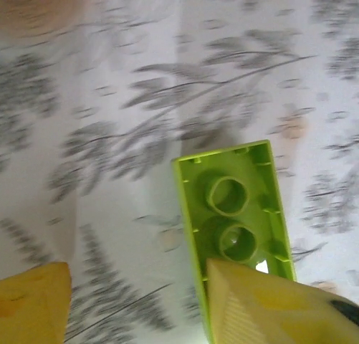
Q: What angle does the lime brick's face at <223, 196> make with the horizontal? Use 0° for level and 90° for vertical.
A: 3°
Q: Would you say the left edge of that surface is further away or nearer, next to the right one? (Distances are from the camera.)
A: nearer
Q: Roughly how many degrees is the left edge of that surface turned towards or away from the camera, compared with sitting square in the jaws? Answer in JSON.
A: {"direction": "towards", "degrees": 5}
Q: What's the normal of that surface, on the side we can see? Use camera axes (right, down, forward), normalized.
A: x=0.23, y=-0.05, z=-0.97
